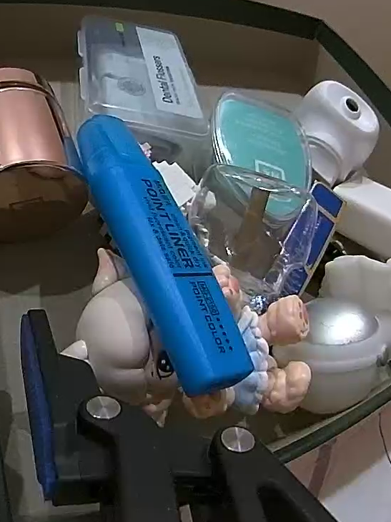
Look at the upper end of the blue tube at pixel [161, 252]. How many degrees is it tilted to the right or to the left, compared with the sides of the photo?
26 deg left
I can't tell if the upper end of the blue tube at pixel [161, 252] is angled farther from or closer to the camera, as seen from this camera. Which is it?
Farther
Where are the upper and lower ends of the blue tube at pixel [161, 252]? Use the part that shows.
[90, 117] and [221, 391]
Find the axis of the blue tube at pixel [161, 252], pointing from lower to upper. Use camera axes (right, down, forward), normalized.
[-0.43, -0.78, 0.45]
